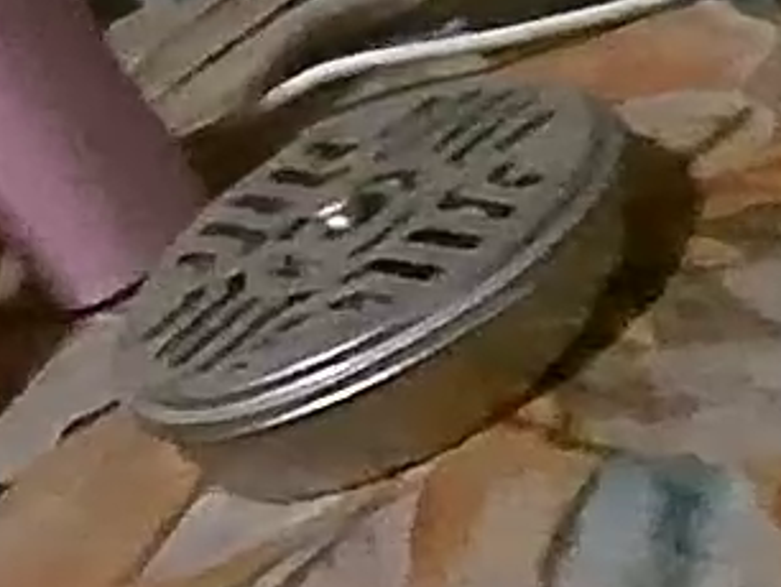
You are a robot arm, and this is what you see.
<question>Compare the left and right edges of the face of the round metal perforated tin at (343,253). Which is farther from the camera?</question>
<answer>left</answer>
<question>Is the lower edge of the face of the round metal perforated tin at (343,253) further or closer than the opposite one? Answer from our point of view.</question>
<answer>closer</answer>
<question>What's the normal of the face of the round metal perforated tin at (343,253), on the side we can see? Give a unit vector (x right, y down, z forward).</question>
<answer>(-0.45, -0.75, -0.49)</answer>
